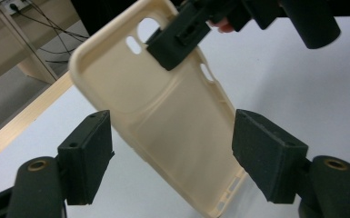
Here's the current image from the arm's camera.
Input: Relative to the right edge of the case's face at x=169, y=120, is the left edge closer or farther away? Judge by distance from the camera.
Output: closer
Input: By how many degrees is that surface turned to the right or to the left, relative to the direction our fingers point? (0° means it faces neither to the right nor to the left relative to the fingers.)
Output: right by 30 degrees
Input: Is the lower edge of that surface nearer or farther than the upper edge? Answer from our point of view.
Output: farther
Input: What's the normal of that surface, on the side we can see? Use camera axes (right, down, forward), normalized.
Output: (0.56, 0.07, -0.82)
